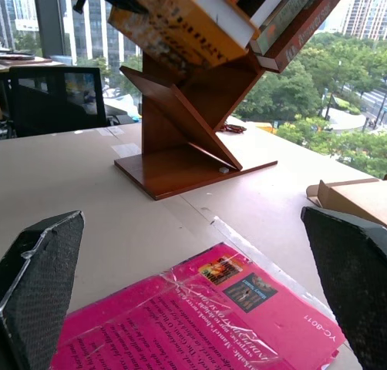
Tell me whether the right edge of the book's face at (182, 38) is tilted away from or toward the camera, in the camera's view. Toward.
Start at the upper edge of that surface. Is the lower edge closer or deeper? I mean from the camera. Deeper.
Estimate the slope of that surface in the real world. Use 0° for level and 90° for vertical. 36 degrees.
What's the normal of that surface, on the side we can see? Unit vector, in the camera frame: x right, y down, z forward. (-0.42, 0.91, -0.06)
